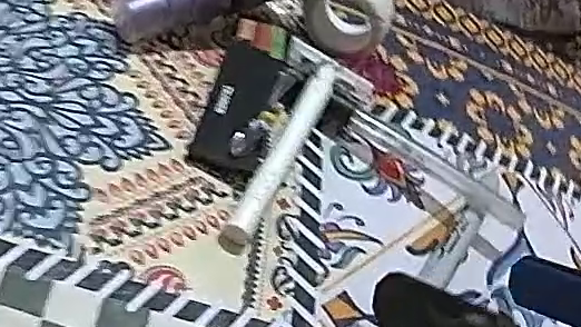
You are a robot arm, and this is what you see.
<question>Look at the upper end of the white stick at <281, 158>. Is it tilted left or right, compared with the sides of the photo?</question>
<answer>right</answer>
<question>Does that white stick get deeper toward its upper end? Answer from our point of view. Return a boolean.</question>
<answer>true</answer>
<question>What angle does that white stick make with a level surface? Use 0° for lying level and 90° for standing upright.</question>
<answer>10°</answer>
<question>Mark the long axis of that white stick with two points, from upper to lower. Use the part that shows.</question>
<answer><333, 64> and <226, 250></answer>
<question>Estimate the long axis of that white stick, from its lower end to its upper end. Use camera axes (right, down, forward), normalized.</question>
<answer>x=0.40, y=-0.69, z=0.60</answer>
